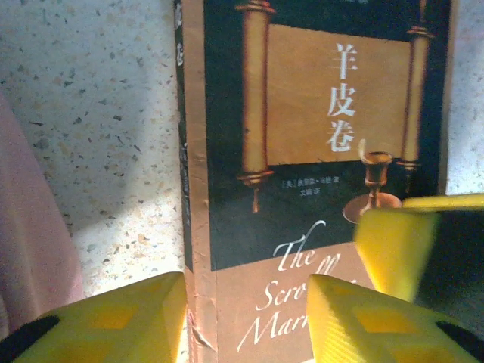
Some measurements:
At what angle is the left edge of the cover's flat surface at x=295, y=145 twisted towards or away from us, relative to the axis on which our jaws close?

24 deg towards

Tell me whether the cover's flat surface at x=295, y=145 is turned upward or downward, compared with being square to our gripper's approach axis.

up

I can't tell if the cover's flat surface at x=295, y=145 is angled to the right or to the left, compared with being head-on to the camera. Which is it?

right

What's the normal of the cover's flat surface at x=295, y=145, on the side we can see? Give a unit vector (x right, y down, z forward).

[0.38, 0.18, -0.91]

